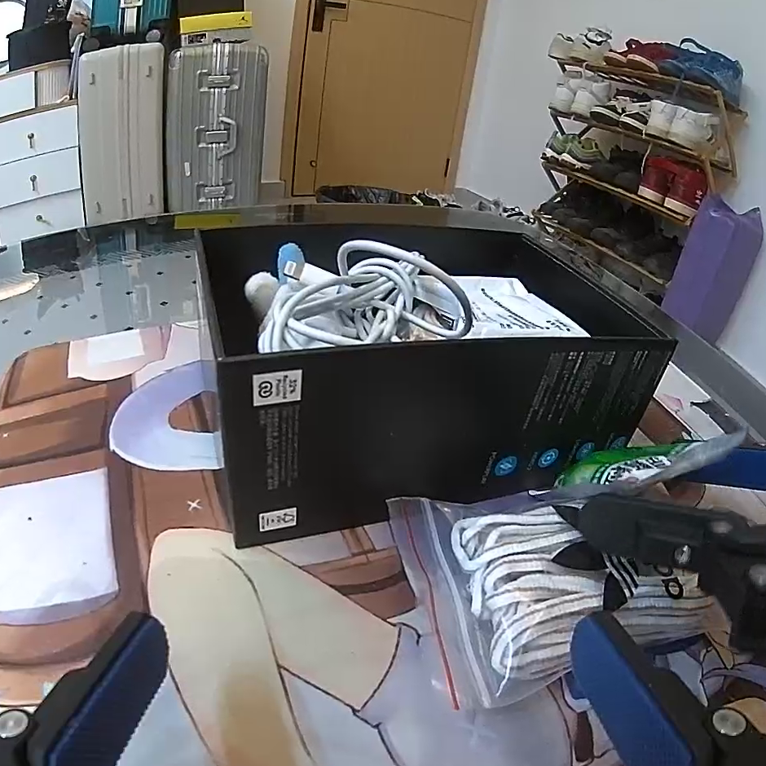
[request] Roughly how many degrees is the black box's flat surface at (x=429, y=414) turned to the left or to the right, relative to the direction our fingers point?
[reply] To the right by 23°.
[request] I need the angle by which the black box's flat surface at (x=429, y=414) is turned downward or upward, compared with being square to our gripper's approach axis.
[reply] Downward by 30°.
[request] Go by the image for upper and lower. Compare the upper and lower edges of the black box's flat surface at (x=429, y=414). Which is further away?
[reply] The lower edge.
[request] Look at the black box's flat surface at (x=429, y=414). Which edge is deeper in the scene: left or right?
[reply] The right edge.
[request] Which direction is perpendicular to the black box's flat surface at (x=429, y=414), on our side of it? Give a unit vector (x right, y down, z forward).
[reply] x=0.36, y=0.55, z=-0.76
